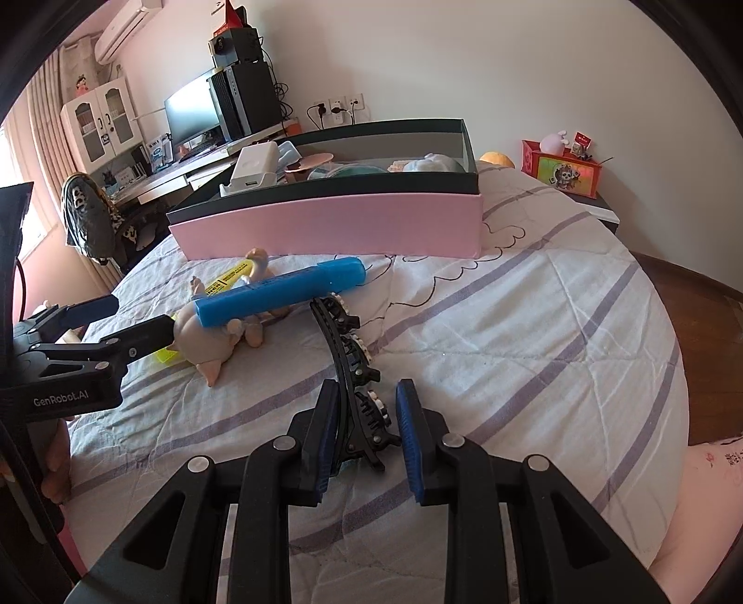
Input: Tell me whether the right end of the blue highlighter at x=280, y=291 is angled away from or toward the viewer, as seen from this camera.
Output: away
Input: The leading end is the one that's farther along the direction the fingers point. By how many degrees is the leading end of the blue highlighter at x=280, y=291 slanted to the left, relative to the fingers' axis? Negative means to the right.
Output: -58
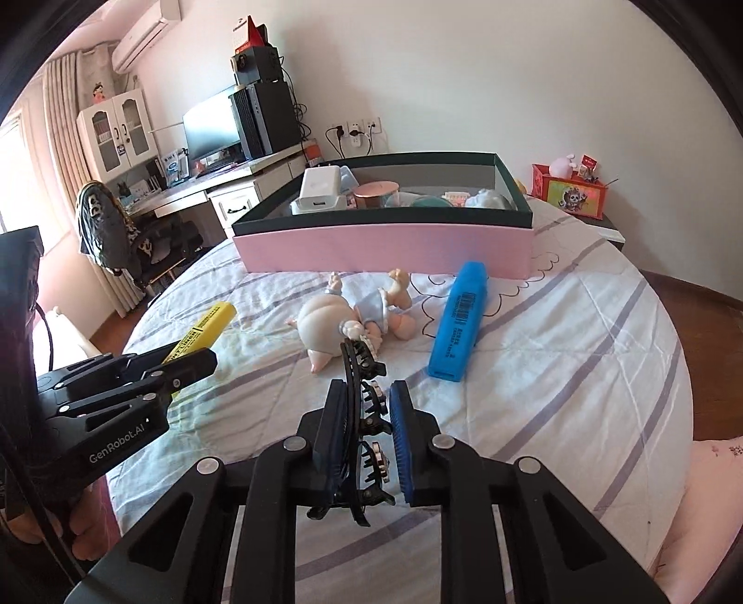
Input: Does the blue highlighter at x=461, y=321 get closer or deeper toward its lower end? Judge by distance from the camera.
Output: closer
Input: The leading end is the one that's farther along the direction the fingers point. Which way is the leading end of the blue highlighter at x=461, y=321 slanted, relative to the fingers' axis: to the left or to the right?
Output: right
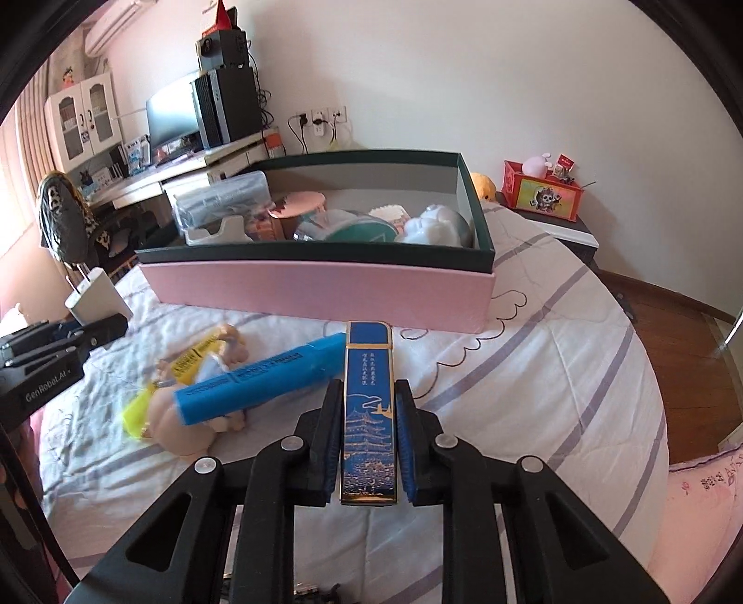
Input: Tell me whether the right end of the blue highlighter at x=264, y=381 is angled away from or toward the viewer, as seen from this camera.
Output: away
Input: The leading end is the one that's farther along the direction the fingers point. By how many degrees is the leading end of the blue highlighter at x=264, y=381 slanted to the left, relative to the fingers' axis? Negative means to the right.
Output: -49
